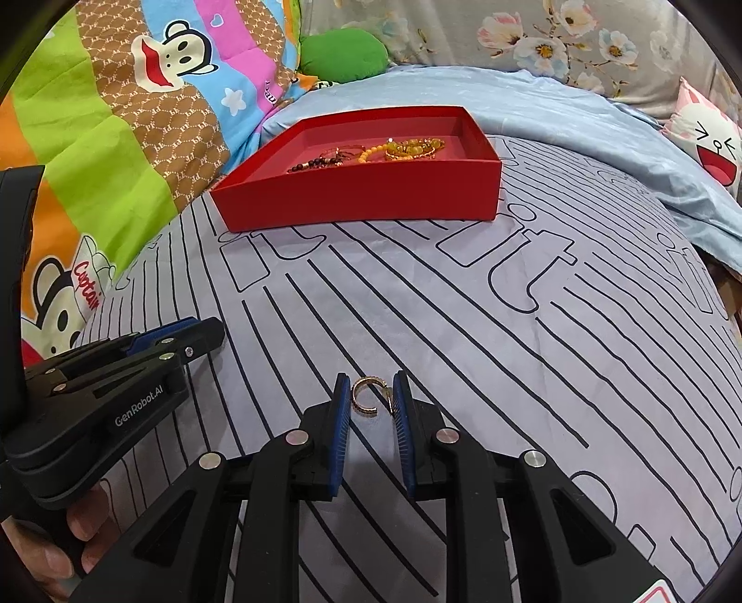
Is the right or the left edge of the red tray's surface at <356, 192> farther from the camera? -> Left.
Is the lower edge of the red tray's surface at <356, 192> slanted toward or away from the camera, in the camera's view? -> Away.
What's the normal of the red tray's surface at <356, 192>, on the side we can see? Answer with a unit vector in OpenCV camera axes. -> x=-0.15, y=0.78, z=-0.61
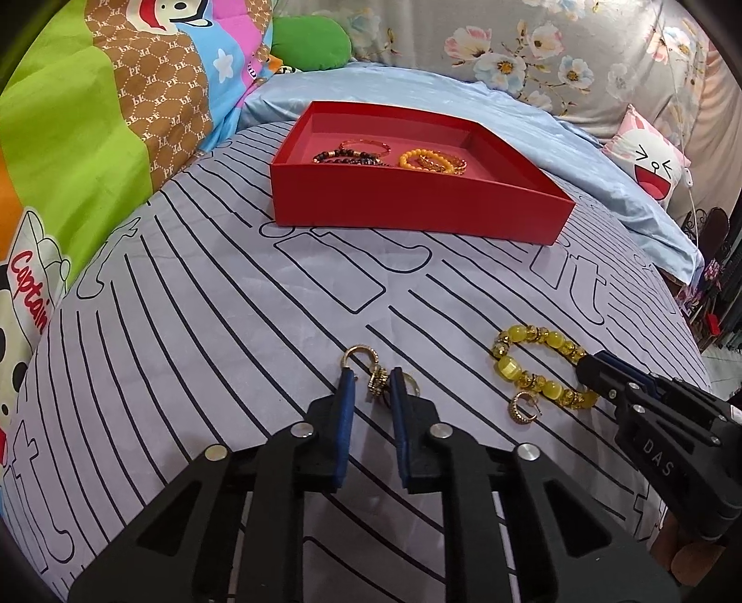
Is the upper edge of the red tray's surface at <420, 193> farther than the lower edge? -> No.
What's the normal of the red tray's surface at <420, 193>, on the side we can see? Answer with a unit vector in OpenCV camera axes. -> x=0.07, y=0.79, z=-0.61
